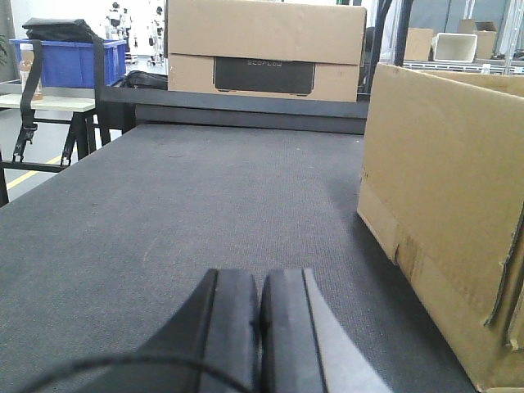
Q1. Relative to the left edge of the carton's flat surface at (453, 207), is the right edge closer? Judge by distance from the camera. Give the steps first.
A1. Normal (right, down, forward): [-1.00, 0.01, -0.06]
Result: Yep

